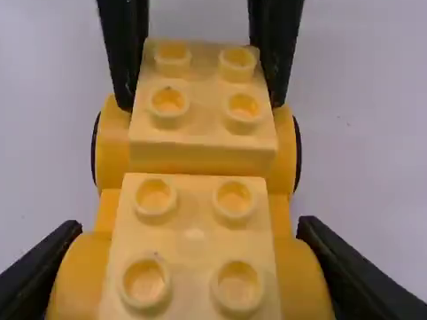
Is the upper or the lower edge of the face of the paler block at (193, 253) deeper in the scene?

the upper edge

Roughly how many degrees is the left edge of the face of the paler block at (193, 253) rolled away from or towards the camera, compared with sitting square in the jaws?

0 deg

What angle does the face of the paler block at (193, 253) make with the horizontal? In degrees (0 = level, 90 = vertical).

1 deg

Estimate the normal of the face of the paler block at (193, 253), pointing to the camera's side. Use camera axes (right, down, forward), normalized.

[0.03, -0.55, -0.84]

